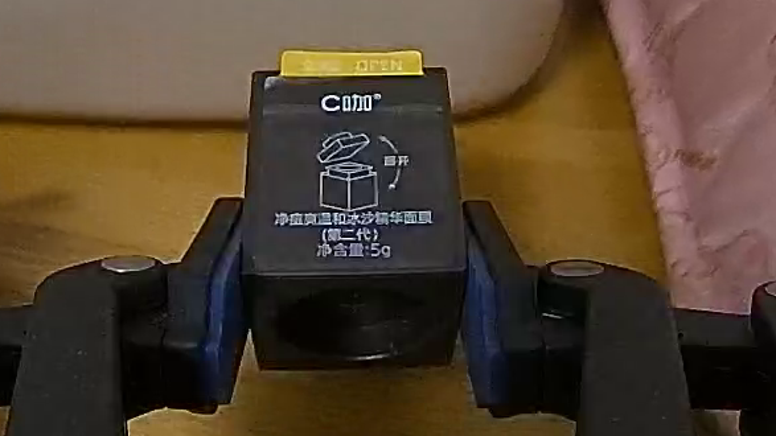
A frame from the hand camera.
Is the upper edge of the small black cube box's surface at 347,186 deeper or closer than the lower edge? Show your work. Normal (right, down, forward): [0.01, -0.59, -0.80]
Result: deeper
